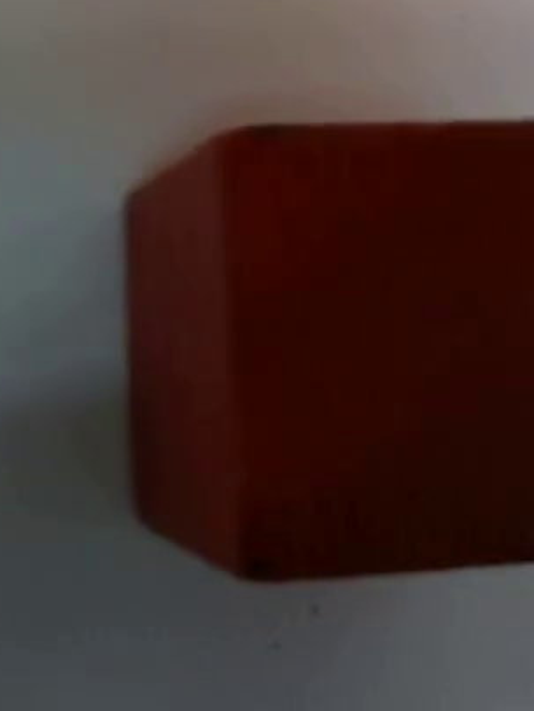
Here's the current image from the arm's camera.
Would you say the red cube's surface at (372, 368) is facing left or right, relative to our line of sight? right
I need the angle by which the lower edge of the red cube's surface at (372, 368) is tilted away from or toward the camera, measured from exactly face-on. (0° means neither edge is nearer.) toward by 4 degrees
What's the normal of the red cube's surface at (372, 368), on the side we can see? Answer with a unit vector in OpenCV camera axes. x=0.33, y=-0.08, z=-0.94
